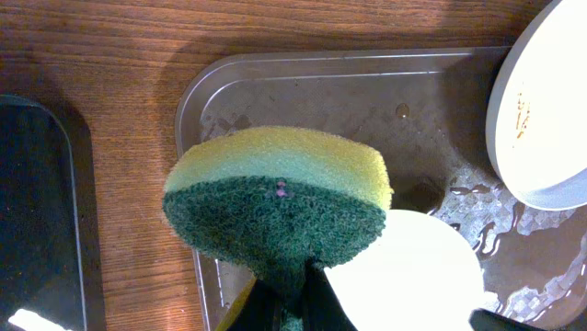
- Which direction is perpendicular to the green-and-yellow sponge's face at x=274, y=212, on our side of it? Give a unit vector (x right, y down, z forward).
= [-0.02, 0.66, -0.75]
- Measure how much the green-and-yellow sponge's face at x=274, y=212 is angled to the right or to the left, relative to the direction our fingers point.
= 1° left.
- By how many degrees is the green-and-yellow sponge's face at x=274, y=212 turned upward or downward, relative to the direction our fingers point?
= 16° down.
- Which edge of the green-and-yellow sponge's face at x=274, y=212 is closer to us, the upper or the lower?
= Upper.
